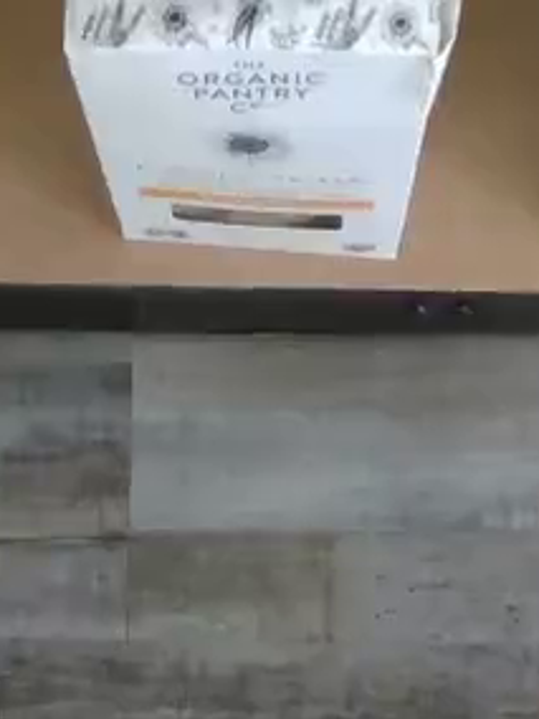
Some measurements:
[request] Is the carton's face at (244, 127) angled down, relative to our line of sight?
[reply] yes
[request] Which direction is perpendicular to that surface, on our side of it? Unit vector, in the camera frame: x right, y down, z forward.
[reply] (-0.06, 0.96, -0.27)
